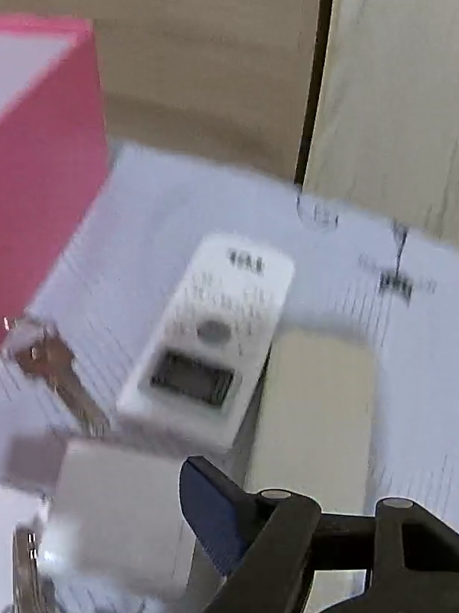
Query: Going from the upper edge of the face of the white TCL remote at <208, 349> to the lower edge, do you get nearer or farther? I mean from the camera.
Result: nearer
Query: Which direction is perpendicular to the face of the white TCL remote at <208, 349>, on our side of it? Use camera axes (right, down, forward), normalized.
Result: (0.11, -0.63, -0.77)
